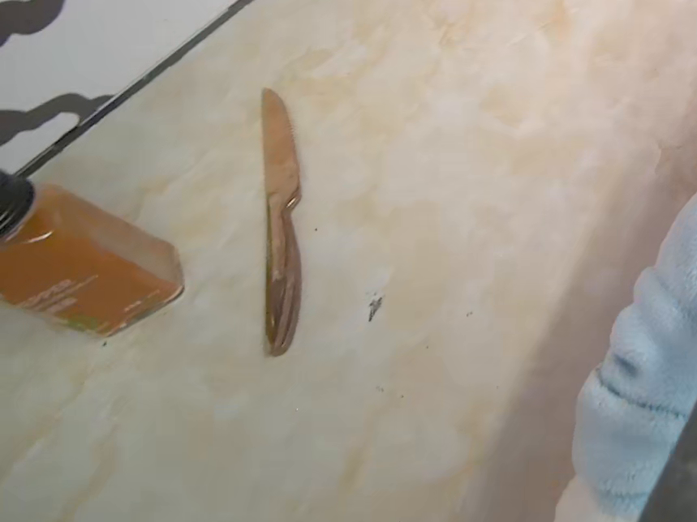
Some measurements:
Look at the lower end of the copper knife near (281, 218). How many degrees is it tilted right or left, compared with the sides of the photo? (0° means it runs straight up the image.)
Right by 2 degrees.

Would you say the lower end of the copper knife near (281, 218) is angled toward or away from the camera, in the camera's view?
Toward the camera.

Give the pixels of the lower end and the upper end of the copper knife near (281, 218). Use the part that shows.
(285, 353) and (277, 88)

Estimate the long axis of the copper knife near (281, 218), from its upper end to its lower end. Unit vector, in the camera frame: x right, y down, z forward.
(0.14, 0.81, -0.58)

